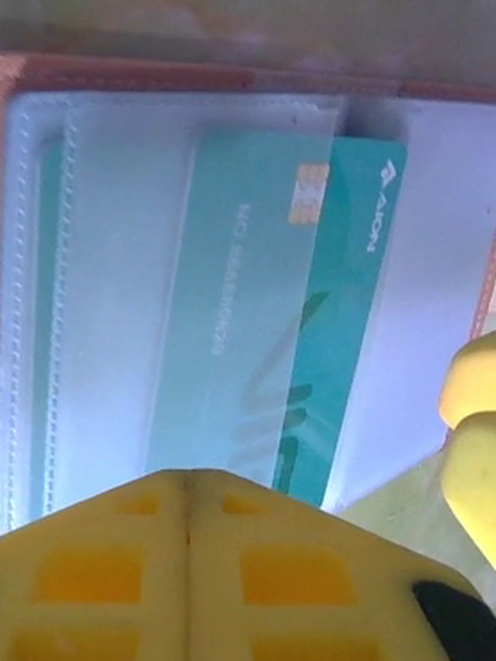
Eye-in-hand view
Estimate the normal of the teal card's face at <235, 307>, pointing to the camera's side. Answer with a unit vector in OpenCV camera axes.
[0.66, 0.38, -0.65]
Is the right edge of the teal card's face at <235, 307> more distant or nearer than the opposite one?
More distant
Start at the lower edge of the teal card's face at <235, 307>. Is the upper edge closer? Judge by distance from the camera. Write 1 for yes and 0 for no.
1
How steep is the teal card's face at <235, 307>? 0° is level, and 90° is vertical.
2°
